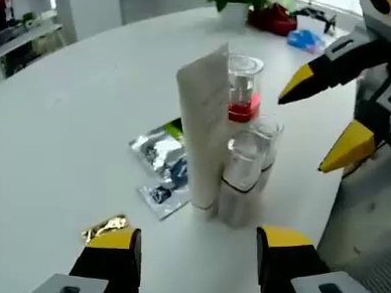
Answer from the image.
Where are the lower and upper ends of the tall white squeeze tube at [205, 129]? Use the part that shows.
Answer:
[203, 213] and [205, 44]
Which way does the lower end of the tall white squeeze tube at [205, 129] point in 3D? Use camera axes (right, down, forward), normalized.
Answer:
x=0.02, y=0.75, z=0.67
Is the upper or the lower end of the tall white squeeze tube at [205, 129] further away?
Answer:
The lower end.
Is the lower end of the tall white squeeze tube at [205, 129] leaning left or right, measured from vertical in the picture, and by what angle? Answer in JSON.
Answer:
{"direction": "left", "degrees": 1}
